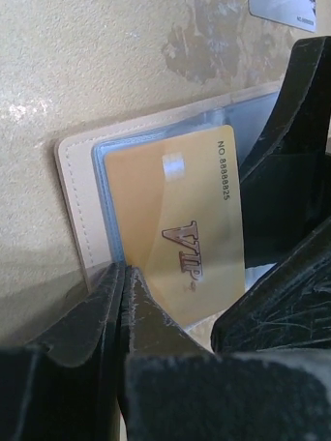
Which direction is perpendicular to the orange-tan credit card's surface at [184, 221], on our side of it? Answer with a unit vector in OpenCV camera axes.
[0.34, 0.27, -0.90]
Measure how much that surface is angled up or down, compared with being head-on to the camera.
down by 17 deg
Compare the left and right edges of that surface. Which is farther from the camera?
the right edge
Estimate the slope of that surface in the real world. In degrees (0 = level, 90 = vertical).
27 deg
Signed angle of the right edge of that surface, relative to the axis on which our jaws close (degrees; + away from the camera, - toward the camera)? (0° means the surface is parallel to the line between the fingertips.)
16
